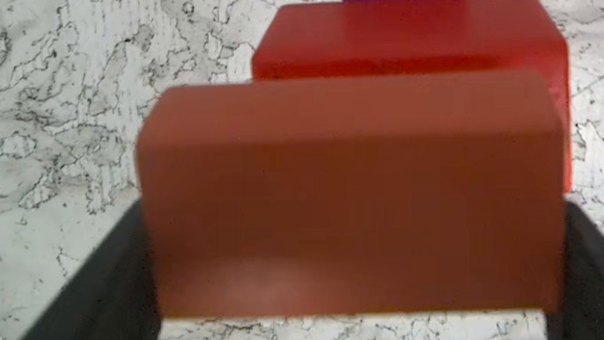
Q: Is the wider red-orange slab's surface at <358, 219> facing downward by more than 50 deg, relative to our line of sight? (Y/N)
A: N
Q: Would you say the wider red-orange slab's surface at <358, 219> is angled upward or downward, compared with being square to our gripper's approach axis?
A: Upward
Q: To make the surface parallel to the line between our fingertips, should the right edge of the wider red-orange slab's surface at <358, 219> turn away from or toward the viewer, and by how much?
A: Turn it away from the viewer by 3 deg
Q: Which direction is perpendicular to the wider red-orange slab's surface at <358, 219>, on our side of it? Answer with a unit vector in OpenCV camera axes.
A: (-0.12, 0.57, -0.81)
